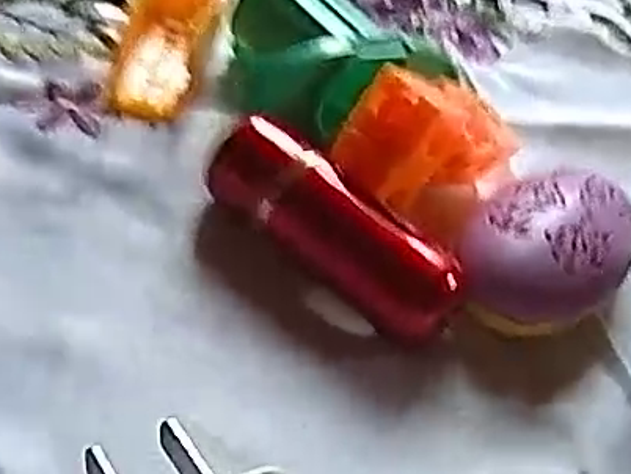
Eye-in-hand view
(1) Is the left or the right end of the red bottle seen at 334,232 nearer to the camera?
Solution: The right end.
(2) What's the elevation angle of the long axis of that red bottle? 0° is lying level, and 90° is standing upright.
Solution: 5 deg.
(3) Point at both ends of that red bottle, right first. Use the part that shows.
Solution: 443,326 and 224,140
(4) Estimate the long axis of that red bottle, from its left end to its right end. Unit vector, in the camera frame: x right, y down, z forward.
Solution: (0.72, 0.62, -0.31)
